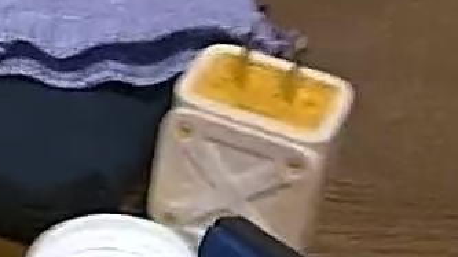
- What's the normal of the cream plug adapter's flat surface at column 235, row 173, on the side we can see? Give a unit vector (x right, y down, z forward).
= (-0.33, 0.48, -0.81)
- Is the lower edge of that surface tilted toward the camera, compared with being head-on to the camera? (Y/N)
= N
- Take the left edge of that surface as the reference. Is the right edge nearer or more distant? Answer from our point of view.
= Nearer.
